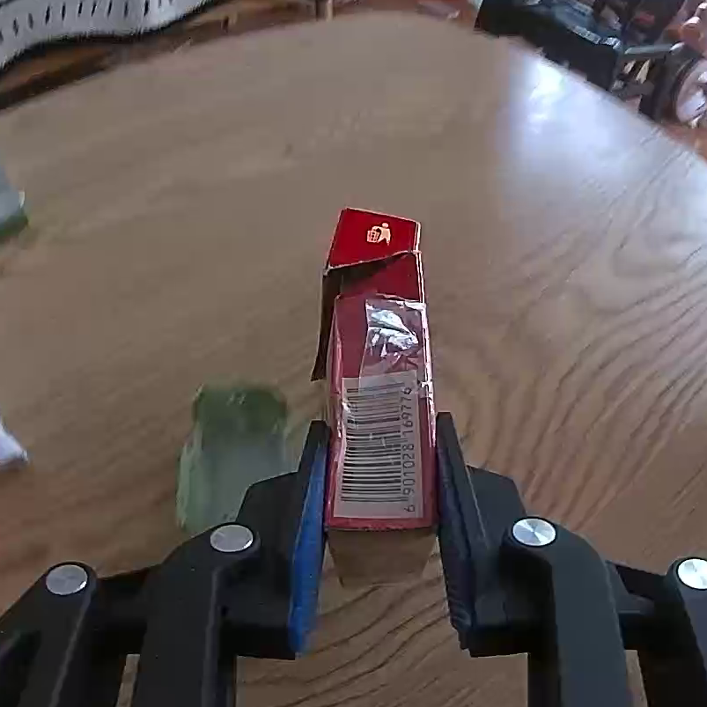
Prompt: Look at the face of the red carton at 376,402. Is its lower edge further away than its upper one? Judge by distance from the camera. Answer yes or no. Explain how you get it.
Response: Normal (right, down, forward): (-0.09, -0.61, -0.79)
Result: No

